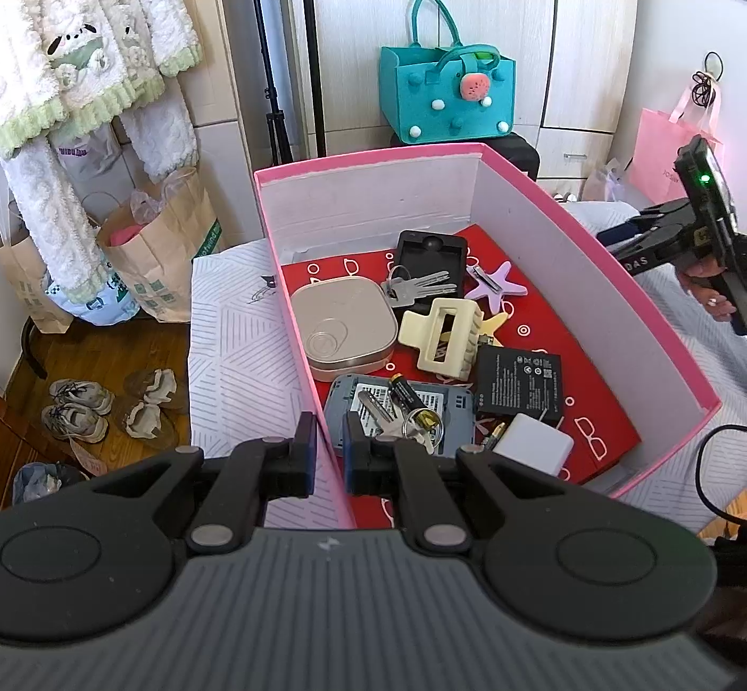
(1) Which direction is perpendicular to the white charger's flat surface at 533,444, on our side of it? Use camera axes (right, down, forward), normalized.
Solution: x=-0.23, y=-0.61, z=-0.76
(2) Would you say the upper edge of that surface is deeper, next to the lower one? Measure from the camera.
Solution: yes
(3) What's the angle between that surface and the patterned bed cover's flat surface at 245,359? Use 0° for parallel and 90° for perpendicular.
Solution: 12°
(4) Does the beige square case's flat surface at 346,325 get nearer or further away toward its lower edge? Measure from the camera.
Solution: nearer
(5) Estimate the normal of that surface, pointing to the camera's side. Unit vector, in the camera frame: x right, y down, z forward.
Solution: x=0.04, y=-0.55, z=-0.83
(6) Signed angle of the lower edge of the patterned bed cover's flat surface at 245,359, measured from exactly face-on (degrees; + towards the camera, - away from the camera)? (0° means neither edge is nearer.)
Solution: 36
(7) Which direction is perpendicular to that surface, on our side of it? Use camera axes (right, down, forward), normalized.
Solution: x=-0.02, y=-0.60, z=-0.80
